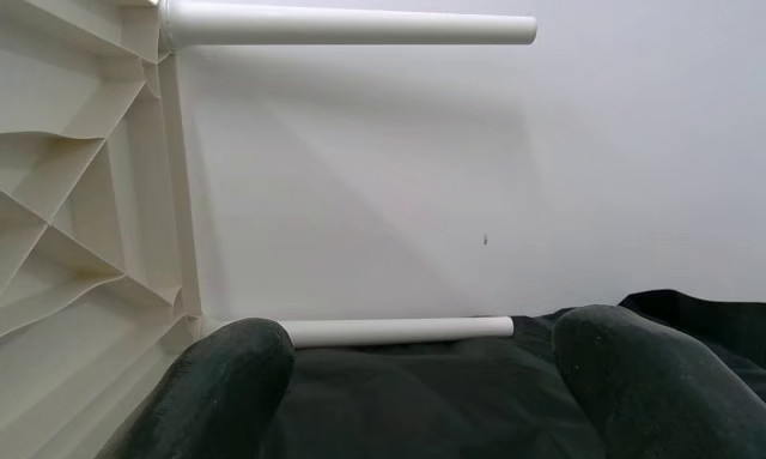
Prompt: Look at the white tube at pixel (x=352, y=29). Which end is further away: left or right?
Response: Right

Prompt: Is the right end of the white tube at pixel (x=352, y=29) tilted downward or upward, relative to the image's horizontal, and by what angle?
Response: 0°

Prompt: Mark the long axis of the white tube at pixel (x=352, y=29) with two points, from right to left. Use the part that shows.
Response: (x=536, y=30) and (x=161, y=29)

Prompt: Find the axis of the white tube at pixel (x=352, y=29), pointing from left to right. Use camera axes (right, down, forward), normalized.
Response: [0.97, -0.08, 0.22]

